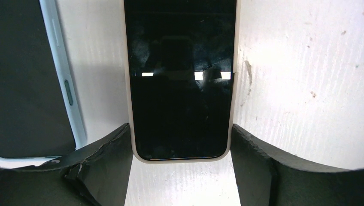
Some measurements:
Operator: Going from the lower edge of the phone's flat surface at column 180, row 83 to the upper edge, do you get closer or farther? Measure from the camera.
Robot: closer
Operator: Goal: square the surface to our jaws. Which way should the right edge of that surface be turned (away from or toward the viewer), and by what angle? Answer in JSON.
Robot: {"turn": "toward", "degrees": 2}
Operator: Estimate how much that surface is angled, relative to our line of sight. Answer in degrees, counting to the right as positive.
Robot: 1
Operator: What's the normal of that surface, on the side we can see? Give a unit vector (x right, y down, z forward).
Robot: (0.02, 0.28, -0.96)
